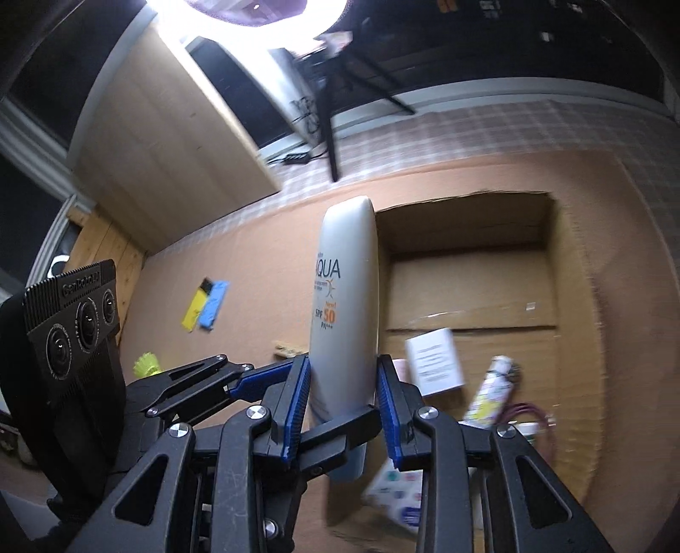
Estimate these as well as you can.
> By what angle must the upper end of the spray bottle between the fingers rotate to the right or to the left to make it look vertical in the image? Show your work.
Ends: upper (346, 195); lower (342, 426)
Result: turn it left by 1 deg
